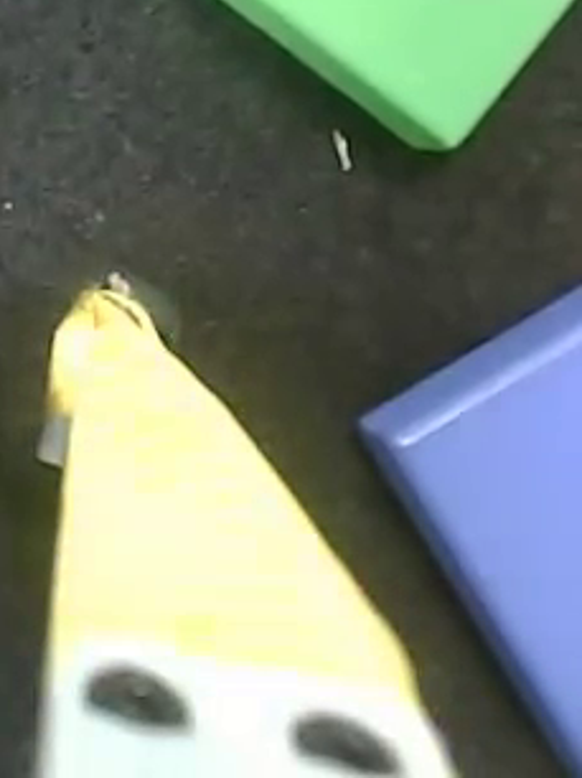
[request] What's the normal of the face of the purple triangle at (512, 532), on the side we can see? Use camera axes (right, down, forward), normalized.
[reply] (0.52, 0.10, -0.85)
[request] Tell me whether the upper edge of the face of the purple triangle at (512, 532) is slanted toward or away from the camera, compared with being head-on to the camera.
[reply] toward
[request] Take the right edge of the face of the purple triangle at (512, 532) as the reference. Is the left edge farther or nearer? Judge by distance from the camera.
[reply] nearer
